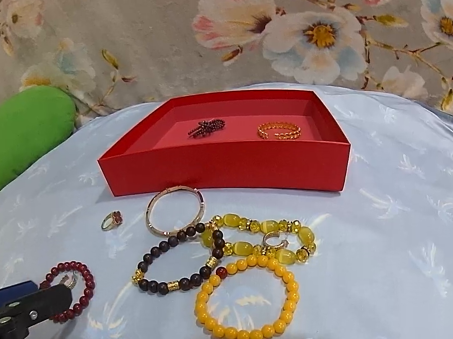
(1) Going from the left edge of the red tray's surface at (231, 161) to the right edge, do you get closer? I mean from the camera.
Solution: yes
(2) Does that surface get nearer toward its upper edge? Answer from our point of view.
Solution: yes
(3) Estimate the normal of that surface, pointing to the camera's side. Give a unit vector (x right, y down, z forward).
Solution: x=-0.14, y=0.51, z=-0.85
